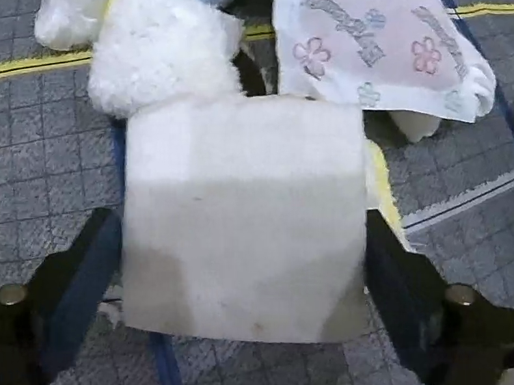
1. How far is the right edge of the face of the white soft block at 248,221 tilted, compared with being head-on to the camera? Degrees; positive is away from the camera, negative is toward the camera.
-4
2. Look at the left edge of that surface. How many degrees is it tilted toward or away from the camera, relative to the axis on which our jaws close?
7° away from the camera
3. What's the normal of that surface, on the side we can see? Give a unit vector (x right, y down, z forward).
x=-0.06, y=-0.05, z=-1.00
